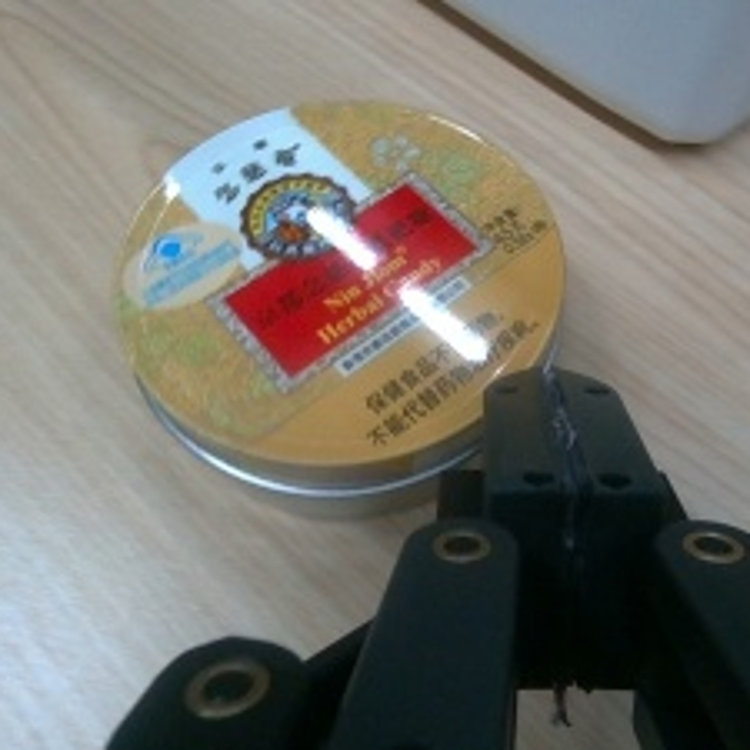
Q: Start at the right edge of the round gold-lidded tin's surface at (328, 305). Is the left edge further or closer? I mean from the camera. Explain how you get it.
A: Normal (right, down, forward): x=-0.09, y=-0.43, z=-0.90
Result: Further
